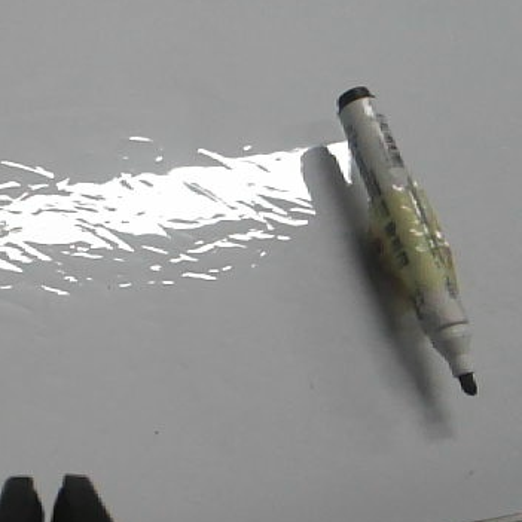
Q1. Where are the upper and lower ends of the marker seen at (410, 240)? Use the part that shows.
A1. (348, 90) and (475, 394)

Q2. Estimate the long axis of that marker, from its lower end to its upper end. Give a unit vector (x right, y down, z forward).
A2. (-0.30, -0.89, 0.33)

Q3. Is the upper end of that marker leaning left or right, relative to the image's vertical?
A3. Left

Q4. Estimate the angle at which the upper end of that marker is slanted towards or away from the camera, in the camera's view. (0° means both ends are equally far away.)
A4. Away by 18 deg

